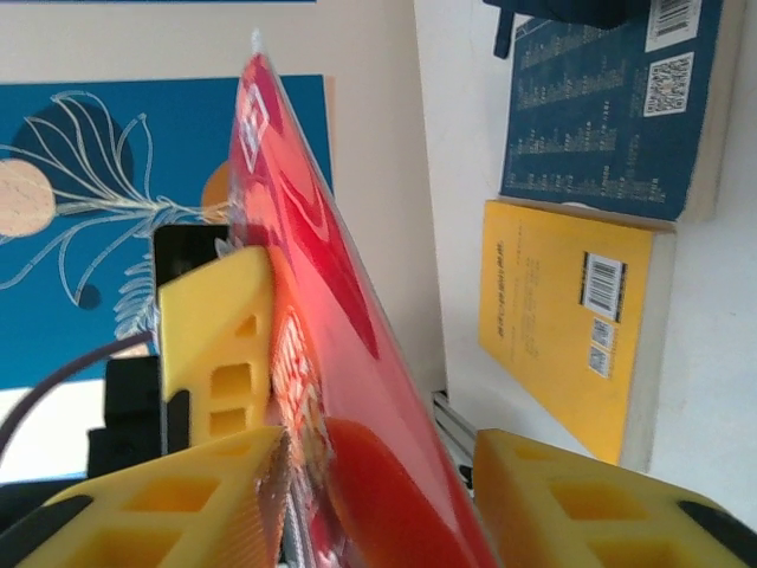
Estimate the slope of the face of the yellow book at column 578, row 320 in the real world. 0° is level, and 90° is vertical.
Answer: 2 deg
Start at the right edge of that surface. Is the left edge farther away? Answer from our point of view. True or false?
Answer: True
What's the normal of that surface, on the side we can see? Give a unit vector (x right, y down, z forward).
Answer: (-0.98, 0.06, -0.18)
